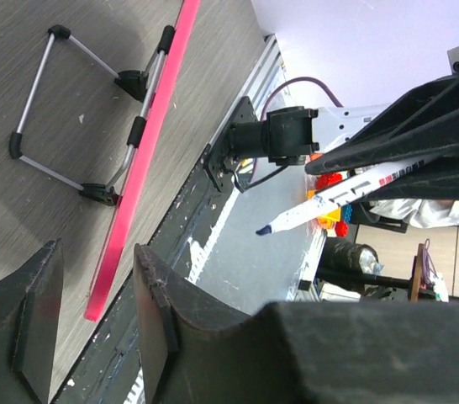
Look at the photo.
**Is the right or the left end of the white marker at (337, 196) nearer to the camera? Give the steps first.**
Ends: left (257, 235); right (439, 148)
Axis, right to left (right, down, forward): (-0.81, 0.38, -0.45)
Result: Left.

